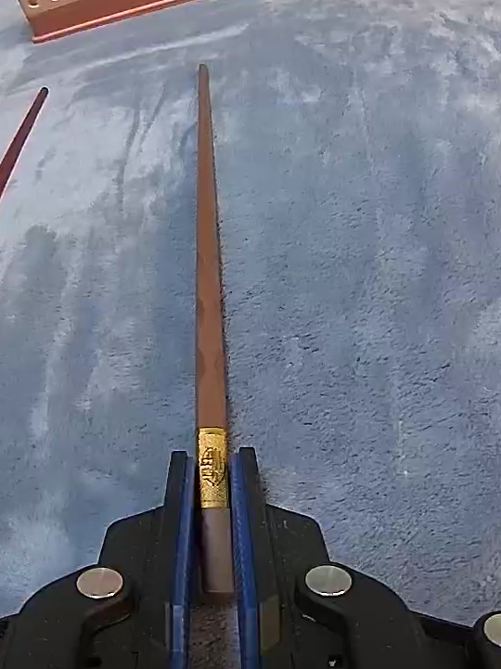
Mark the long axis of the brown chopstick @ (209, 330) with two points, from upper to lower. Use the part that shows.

(203, 64) and (216, 597)

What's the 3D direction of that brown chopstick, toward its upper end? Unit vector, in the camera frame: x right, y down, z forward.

[-0.06, -0.76, 0.64]

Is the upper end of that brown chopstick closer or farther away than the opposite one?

farther away

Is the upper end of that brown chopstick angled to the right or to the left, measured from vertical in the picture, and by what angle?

to the left by 1 deg

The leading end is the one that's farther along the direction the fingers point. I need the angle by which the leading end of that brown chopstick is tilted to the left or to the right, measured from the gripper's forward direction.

to the left by 2 deg

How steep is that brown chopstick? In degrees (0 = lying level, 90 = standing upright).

1 deg

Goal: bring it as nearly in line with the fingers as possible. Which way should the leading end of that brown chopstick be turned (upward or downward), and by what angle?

turn it downward by 34 deg

